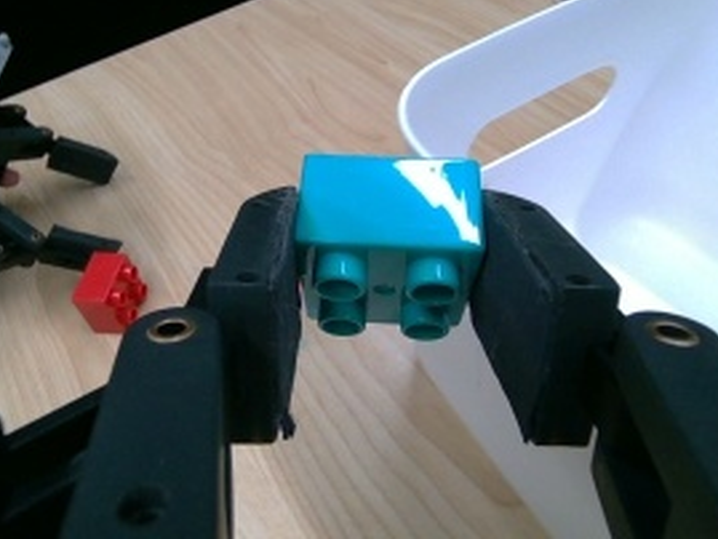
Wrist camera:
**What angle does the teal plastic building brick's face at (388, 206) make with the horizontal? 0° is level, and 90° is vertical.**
13°.

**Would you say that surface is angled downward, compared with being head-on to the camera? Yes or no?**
No.

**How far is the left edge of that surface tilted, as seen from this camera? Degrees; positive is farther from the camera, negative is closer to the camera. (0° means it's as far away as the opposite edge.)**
-6

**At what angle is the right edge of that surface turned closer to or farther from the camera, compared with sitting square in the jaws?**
0°.

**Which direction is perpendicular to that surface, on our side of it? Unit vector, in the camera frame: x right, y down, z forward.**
(0.04, -0.46, -0.89)

